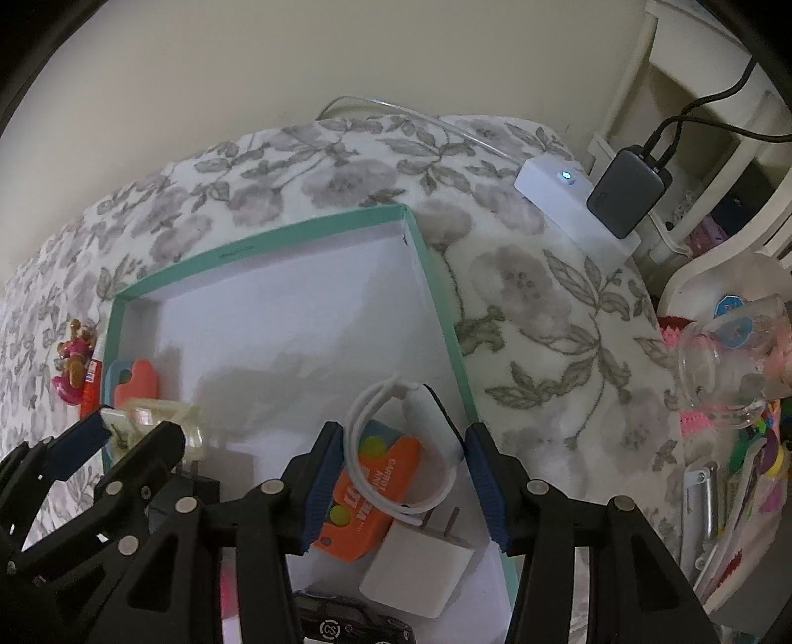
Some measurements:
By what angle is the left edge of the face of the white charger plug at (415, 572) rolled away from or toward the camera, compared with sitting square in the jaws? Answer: 0°
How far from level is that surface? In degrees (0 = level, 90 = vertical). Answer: 2°
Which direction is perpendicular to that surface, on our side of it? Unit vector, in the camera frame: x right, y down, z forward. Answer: [-0.01, -0.43, -0.90]
